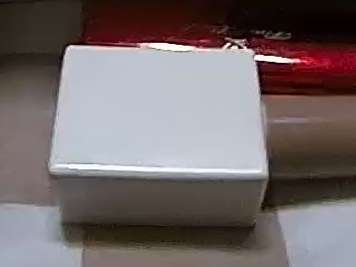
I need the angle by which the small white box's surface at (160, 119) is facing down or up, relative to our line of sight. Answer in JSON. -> {"direction": "up", "degrees": 32}
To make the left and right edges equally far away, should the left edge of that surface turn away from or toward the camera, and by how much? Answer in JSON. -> {"turn": "away", "degrees": 1}
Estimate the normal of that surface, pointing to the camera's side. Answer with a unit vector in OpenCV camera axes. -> x=0.04, y=-0.51, z=-0.86
